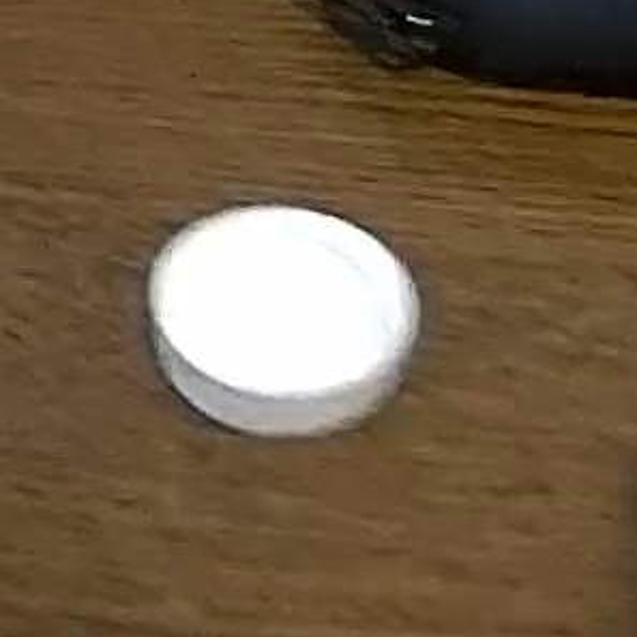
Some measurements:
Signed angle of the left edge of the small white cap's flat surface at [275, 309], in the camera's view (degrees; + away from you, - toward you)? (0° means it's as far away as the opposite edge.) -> -5
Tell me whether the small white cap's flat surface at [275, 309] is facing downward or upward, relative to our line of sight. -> Up
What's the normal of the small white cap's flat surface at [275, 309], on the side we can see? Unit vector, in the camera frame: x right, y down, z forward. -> x=0.08, y=-0.63, z=-0.77
